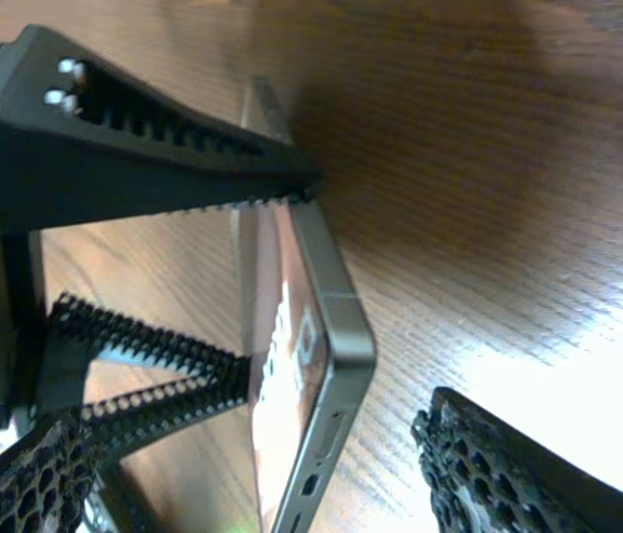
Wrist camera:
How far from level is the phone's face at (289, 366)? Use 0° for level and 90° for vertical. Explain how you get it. Normal (right, down, forward): x=-0.96, y=-0.04, z=-0.27
Up: x=-0.69, y=0.13, z=-0.71
Result: 32 degrees.
